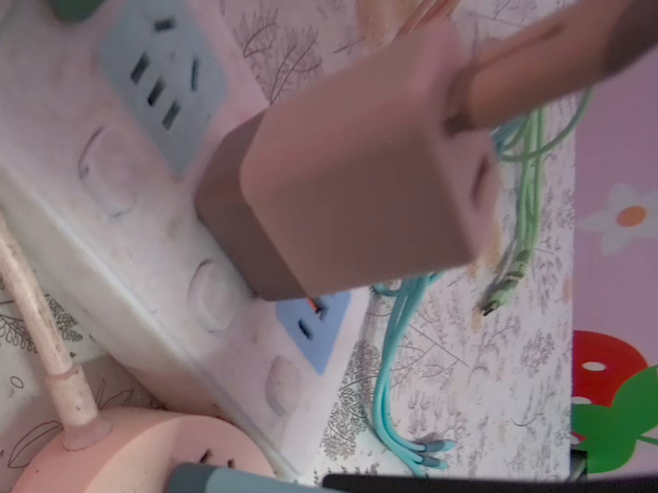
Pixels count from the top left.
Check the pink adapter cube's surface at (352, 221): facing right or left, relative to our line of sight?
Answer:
left
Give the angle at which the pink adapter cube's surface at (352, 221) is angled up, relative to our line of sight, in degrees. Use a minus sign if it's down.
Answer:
-43
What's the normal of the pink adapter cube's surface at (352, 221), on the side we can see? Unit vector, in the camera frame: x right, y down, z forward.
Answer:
(-0.19, 0.69, -0.69)
